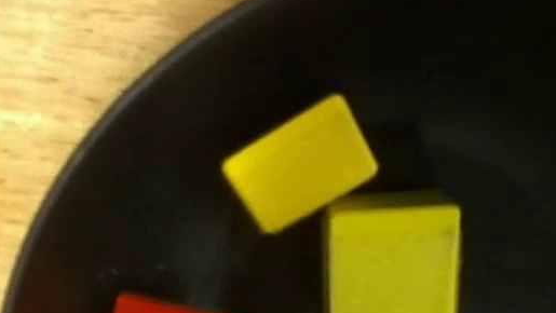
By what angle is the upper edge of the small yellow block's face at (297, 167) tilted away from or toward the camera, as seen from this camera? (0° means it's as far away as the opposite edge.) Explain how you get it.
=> Normal (right, down, forward): [0.14, 0.39, -0.91]
Result: 24 degrees toward the camera.
